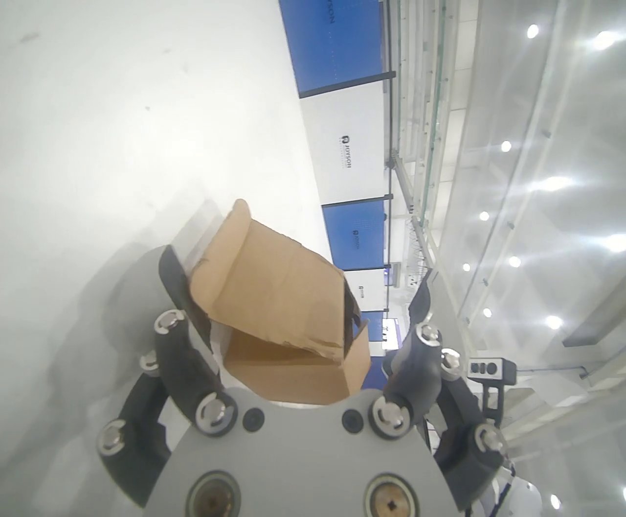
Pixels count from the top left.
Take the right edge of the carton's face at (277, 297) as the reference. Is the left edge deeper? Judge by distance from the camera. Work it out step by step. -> Normal (right, down, forward): (0.47, -0.57, -0.67)
Result: no
